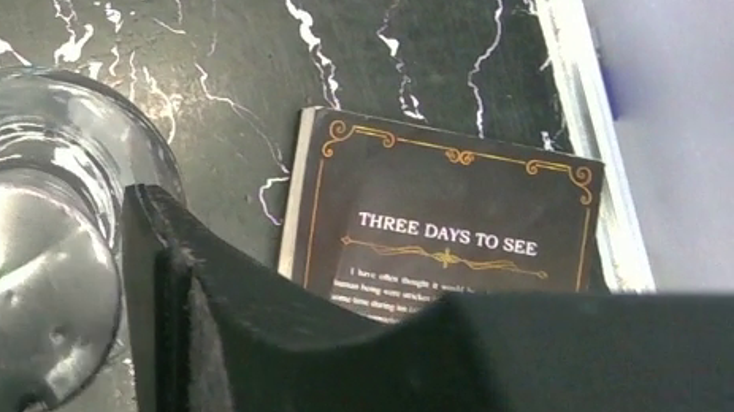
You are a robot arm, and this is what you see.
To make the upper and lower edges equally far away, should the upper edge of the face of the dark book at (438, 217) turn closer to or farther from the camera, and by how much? Turn it farther from the camera by 5°
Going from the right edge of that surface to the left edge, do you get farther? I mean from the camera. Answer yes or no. No
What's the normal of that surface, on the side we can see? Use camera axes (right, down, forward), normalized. x=0.45, y=0.06, z=-0.89
